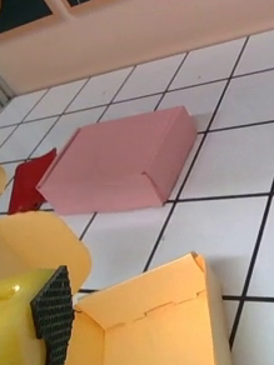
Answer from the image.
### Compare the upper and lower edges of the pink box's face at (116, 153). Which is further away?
upper

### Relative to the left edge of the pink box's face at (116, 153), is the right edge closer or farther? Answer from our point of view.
closer

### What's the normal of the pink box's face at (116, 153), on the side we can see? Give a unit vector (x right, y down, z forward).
[-0.51, -0.67, -0.54]

